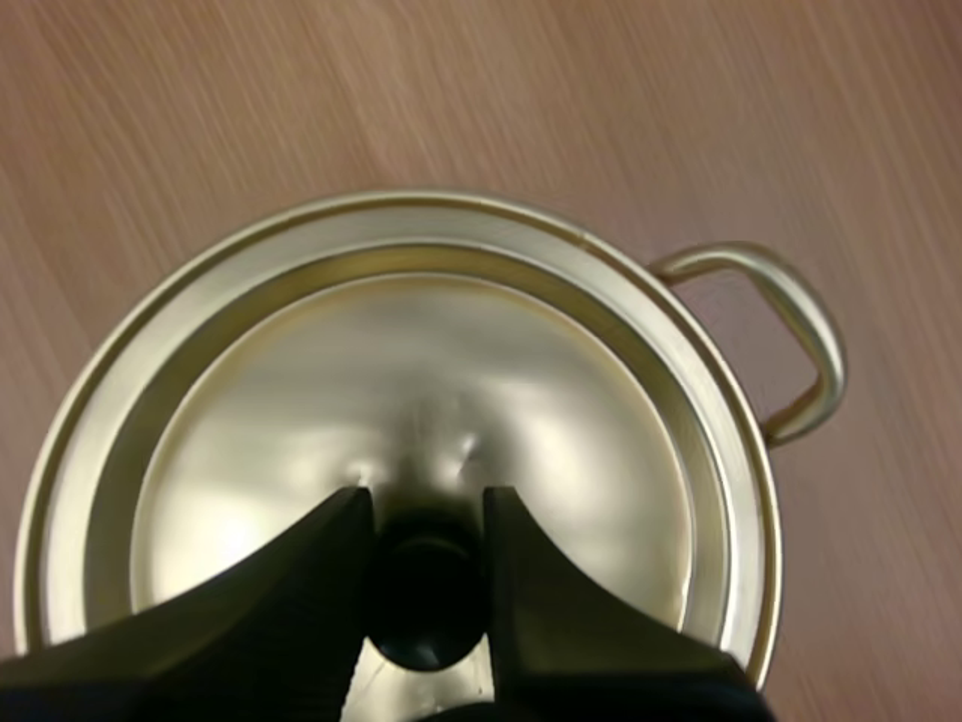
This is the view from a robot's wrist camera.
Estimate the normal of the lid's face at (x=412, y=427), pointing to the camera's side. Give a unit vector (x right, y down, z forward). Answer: [0.04, -0.03, -1.00]
